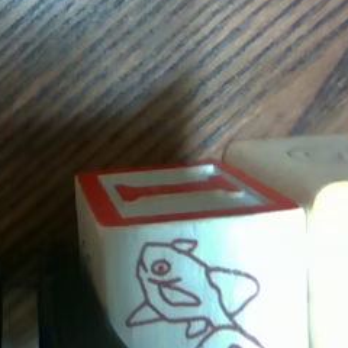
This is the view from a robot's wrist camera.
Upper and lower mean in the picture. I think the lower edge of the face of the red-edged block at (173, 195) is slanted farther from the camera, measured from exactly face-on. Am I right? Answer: No
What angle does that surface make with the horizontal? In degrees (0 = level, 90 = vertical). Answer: 89 deg
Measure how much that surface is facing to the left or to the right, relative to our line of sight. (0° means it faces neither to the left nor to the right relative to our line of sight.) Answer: Left by 4 deg
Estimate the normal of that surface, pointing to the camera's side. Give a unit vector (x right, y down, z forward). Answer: x=-0.03, y=-0.96, z=-0.29
